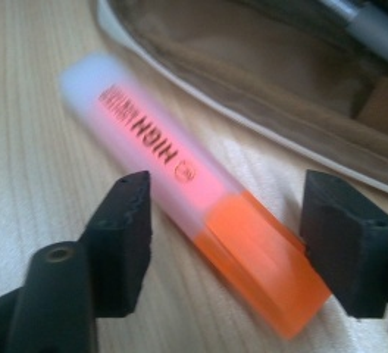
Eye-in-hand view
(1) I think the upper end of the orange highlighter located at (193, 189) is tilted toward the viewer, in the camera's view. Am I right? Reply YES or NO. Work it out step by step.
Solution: Ends: upper (76, 61); lower (311, 319)
Axis, lower to upper (right, down, forward): x=-0.65, y=-0.70, z=0.29
Result: NO
